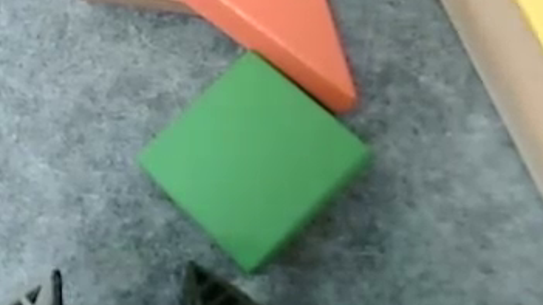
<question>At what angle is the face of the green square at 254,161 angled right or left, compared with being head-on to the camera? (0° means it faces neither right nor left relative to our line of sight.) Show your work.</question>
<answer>Normal (right, down, forward): [0.11, -0.20, -0.97]
Result: 5 deg right</answer>
